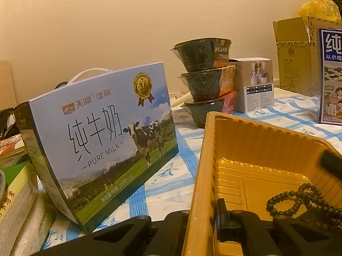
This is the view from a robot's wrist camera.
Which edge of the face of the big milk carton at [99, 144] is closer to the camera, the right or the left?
Left
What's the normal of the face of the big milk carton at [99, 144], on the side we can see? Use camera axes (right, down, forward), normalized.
x=0.81, y=0.03, z=-0.58
